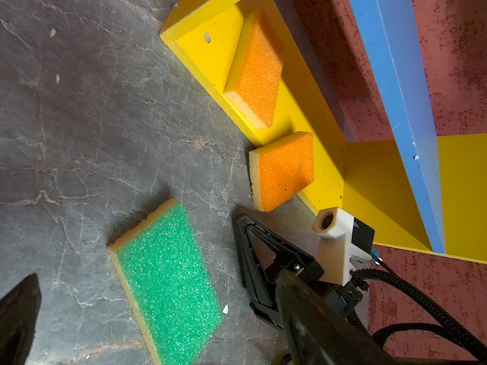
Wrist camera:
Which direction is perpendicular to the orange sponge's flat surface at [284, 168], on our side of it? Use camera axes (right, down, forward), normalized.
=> [0.77, 0.12, -0.63]
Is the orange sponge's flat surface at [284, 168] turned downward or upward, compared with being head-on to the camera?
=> downward
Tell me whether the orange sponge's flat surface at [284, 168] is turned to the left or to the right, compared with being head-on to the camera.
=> to the right
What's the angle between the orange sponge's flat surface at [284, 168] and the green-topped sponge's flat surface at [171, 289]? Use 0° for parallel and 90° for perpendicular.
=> 9 degrees
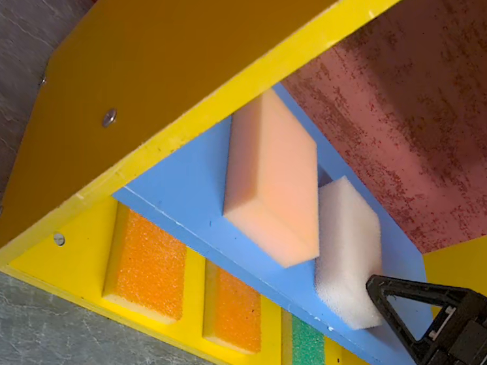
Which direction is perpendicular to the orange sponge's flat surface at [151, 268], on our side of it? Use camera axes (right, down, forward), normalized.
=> [0.76, -0.37, -0.54]
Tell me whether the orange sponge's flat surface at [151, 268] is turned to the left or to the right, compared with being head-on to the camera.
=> to the right
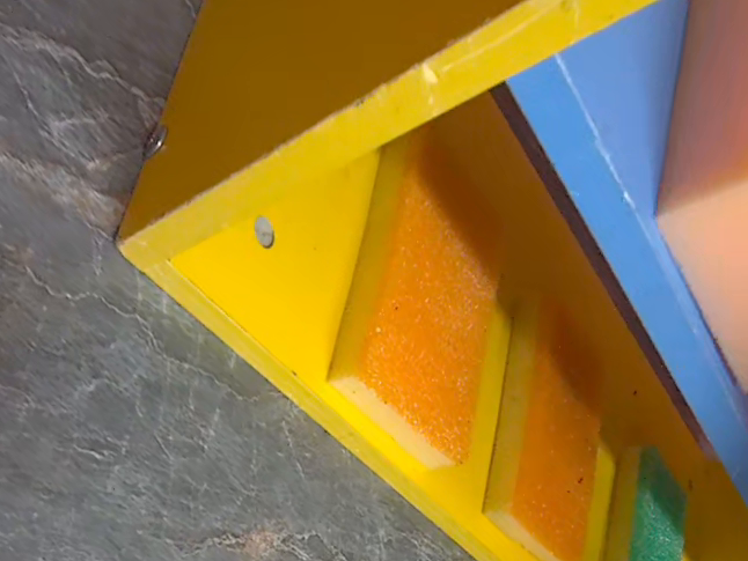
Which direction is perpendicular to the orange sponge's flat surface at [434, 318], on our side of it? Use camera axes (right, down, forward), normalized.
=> [0.76, -0.25, -0.61]
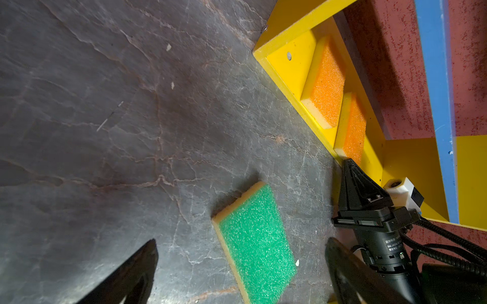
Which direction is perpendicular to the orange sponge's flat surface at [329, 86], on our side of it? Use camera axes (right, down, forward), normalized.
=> [0.62, -0.02, -0.79]
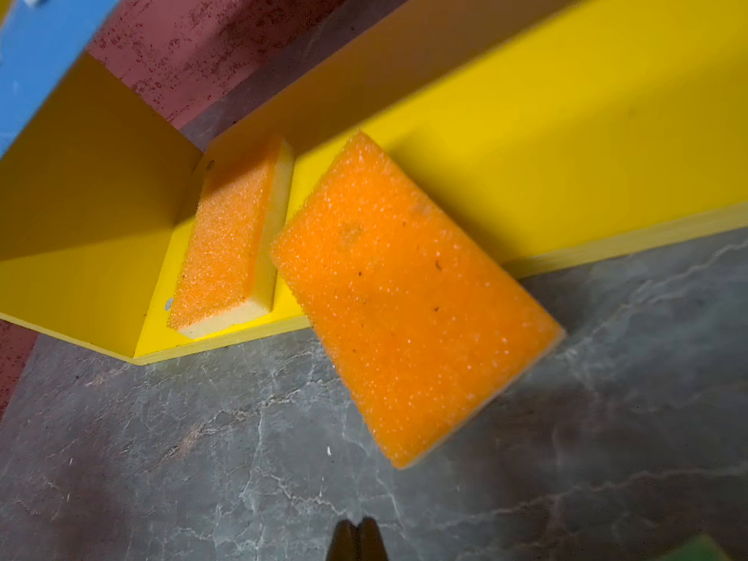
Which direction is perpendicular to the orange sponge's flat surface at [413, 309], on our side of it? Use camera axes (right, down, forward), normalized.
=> [-0.52, -0.35, -0.78]
